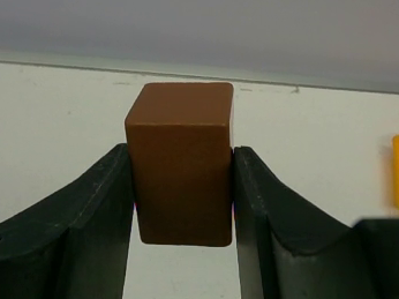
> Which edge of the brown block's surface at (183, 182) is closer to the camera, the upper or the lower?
The upper edge
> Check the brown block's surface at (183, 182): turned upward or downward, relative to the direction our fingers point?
Upward
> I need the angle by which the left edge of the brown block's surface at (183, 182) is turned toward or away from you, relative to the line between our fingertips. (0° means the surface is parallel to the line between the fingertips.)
Away from me by 6°
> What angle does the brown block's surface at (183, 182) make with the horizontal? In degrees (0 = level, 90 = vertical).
66°
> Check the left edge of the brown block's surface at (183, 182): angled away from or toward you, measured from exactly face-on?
Away from me
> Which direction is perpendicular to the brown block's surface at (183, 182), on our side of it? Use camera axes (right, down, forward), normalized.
(-0.10, 0.53, -0.84)
